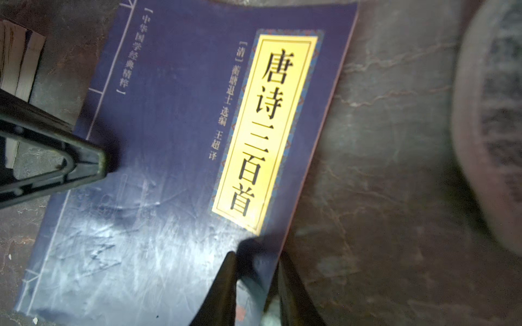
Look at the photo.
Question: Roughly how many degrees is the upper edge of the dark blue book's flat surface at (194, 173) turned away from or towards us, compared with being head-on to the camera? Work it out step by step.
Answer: Normal (right, down, forward): (-0.24, 0.00, -0.97)
Result: 3° towards us

